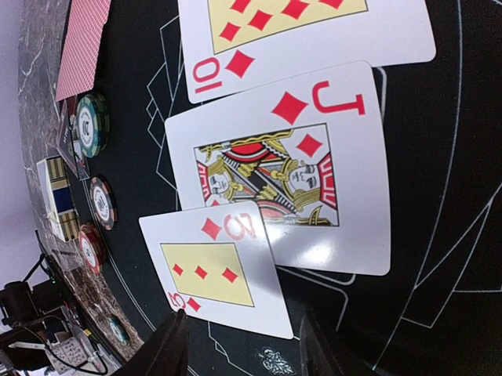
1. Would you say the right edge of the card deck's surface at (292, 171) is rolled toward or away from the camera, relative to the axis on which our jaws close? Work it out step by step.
Normal (right, down, forward): [-0.57, 0.24, -0.79]
Line between the fingertips: [1.00, -0.01, 0.02]
Result: toward
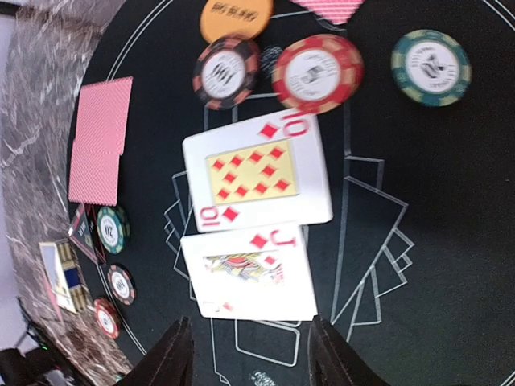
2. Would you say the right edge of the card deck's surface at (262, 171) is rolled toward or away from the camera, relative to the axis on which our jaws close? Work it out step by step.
Normal (right, down, forward): [-0.42, 0.13, -0.90]
Line between the fingertips: [1.00, -0.01, 0.02]
Result: toward
